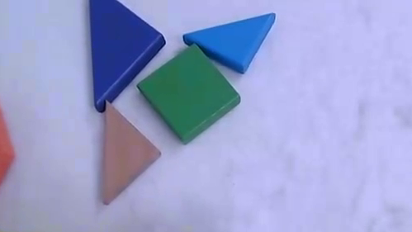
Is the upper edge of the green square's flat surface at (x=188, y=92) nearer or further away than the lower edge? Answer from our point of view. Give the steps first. Normal (right, down, forward): (-0.12, -0.38, -0.92)
Result: Further away.
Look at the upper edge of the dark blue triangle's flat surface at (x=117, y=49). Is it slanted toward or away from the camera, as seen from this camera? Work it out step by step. Normal (right, down, forward): (-0.12, -0.38, -0.92)
Result: Away from the camera.
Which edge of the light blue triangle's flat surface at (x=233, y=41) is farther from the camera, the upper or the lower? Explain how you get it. Normal (right, down, forward): (-0.13, -0.40, -0.91)
Result: The upper edge.
